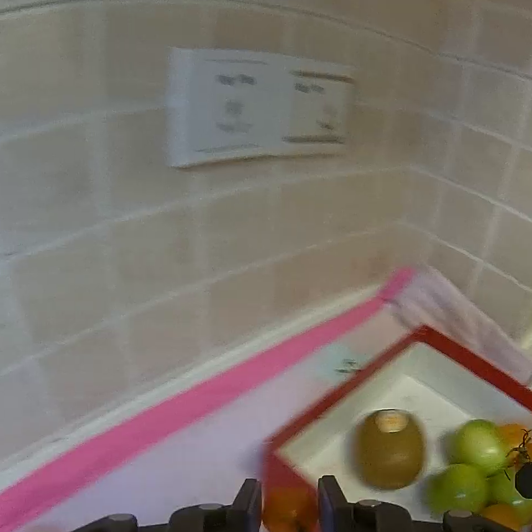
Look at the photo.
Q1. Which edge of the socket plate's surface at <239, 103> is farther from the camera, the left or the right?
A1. the right edge

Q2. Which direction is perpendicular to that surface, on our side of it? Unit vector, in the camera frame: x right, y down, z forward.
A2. (0.64, 0.37, -0.67)

